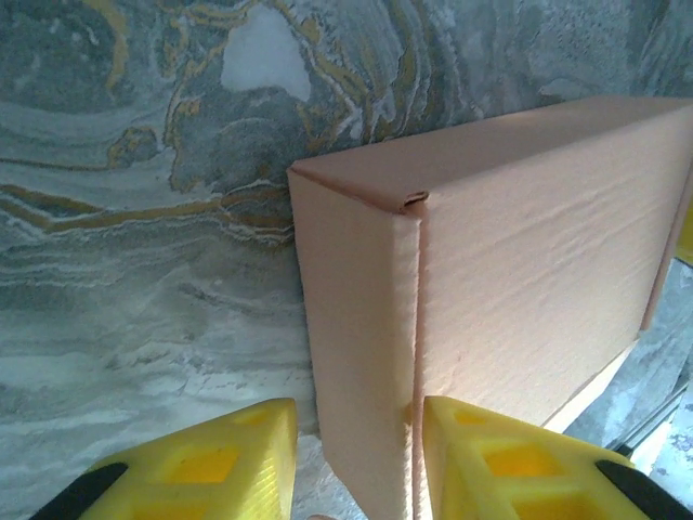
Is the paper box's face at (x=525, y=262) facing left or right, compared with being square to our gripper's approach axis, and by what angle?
38° right
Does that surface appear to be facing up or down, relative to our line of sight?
down
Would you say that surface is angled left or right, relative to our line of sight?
right
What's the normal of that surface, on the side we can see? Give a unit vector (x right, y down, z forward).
(0.59, 0.32, -0.74)
